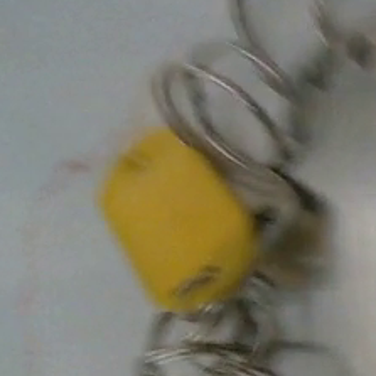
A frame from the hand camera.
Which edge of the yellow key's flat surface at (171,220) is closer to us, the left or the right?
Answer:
right
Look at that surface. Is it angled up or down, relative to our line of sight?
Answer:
up
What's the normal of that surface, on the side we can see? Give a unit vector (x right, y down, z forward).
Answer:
(-0.62, -0.20, -0.76)
